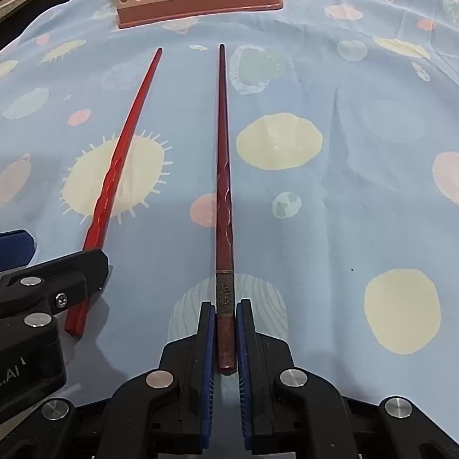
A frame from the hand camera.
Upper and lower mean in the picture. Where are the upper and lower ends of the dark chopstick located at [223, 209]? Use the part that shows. [221, 44] and [226, 375]
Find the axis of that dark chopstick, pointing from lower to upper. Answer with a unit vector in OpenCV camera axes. [-0.02, -0.82, 0.57]
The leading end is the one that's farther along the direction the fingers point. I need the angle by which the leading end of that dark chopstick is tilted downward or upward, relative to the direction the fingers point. upward by 41 degrees
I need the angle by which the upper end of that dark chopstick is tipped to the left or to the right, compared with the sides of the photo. to the left by 1 degree
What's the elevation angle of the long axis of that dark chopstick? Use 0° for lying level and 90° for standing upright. 1 degree
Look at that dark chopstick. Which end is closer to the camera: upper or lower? the lower end
